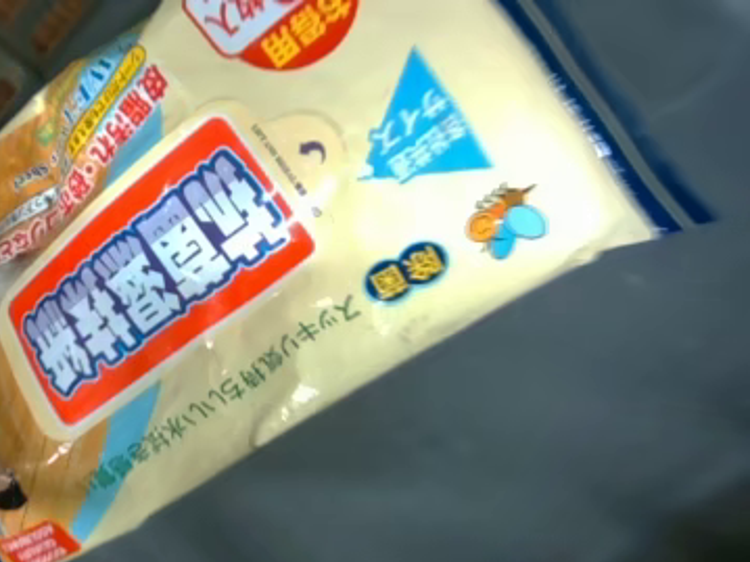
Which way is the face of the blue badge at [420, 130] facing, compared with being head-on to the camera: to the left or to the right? right
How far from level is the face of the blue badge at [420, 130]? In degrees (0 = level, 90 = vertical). 15 deg
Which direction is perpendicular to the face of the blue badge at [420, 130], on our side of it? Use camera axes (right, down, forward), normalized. x=0.33, y=0.06, z=-0.94
